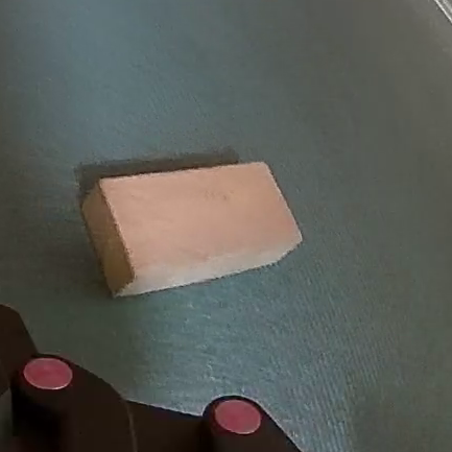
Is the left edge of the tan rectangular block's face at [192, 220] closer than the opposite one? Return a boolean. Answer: true
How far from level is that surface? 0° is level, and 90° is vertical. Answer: 5 deg
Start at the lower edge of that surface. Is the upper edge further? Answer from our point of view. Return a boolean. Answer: true
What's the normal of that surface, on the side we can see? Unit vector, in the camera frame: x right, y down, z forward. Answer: [0.57, -0.42, -0.71]
